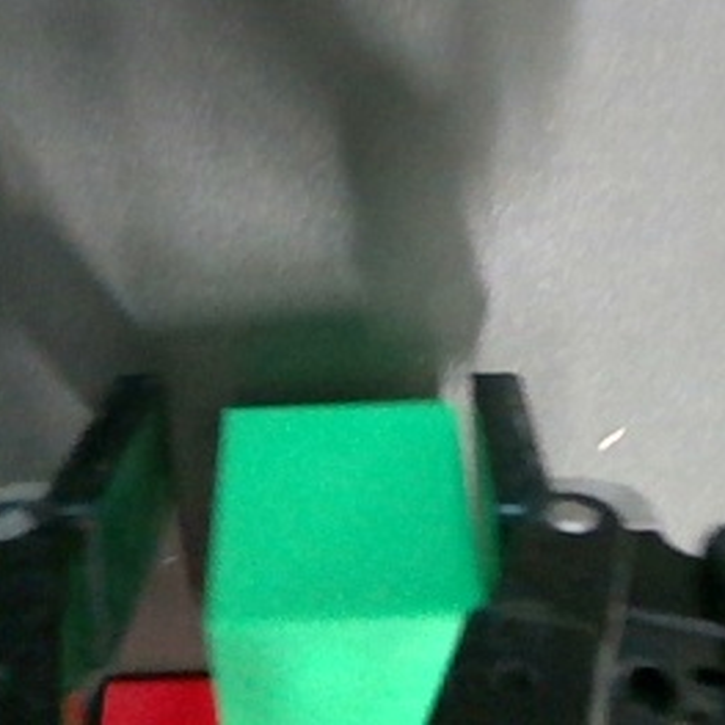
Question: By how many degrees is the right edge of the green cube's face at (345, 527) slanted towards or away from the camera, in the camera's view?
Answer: 1° towards

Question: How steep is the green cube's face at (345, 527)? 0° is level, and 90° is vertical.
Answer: 88°

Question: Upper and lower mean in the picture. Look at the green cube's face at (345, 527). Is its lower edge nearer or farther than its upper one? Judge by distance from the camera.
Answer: nearer

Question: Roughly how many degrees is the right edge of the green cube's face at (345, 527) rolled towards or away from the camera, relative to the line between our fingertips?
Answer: 1° away

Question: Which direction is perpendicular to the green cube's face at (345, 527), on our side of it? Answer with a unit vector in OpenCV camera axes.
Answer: (-0.01, -0.69, -0.72)

